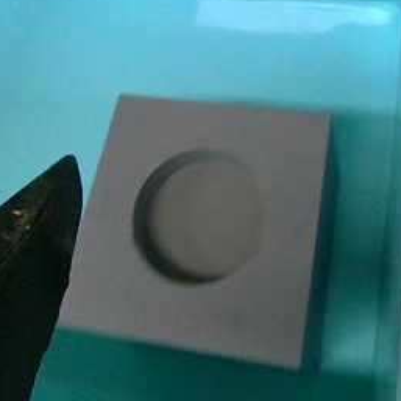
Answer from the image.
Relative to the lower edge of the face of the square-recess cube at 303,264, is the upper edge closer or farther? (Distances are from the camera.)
farther

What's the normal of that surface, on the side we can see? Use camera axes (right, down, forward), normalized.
x=-0.24, y=-0.26, z=-0.94

